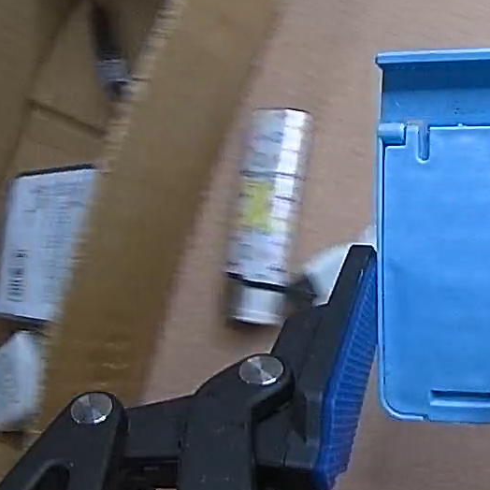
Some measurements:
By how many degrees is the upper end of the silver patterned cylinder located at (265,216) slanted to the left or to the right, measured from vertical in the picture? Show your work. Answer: Ends: upper (283,106); lower (251,325)
Result: 9 degrees right
